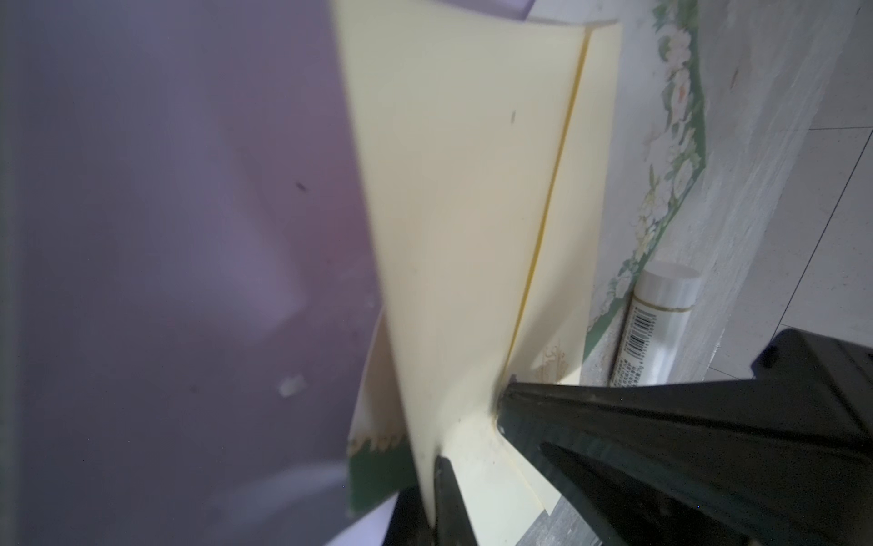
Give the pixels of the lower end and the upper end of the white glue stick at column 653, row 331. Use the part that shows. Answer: column 630, row 395 and column 676, row 264
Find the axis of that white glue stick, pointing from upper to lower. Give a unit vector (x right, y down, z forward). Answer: [0.01, 0.92, 0.40]
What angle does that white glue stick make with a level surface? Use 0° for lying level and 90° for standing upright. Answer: 2 degrees
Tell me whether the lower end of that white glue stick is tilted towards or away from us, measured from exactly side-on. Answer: Away
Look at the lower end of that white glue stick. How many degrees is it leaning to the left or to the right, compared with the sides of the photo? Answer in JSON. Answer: {"direction": "left", "degrees": 19}
